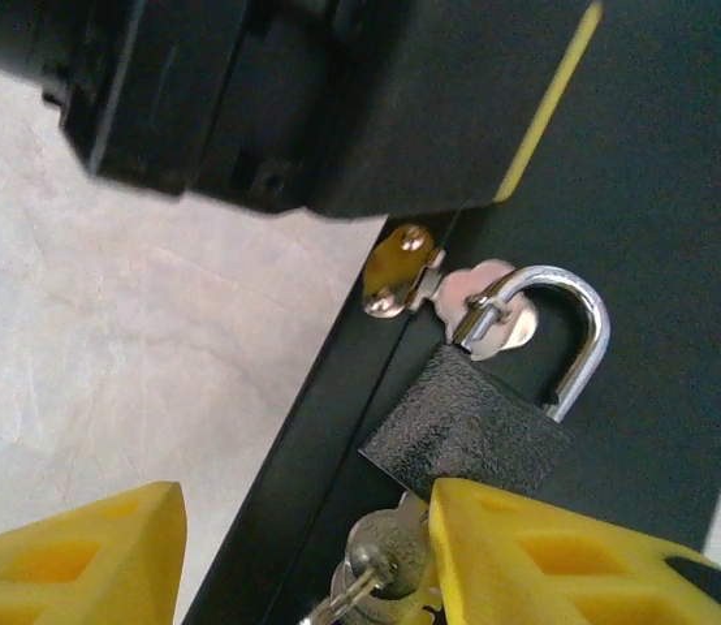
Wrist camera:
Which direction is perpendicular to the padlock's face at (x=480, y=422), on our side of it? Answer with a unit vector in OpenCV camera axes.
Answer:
(0.03, -0.21, -0.98)
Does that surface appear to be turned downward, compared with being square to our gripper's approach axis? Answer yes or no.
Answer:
no
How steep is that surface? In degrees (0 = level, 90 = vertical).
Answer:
4 degrees
